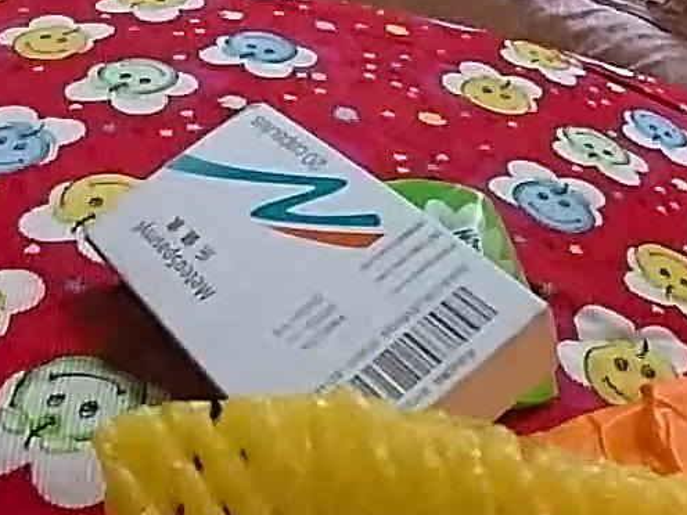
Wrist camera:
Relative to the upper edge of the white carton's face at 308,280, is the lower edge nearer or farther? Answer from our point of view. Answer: Nearer.
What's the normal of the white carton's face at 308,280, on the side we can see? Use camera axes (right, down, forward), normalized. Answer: x=-0.25, y=-0.62, z=-0.75
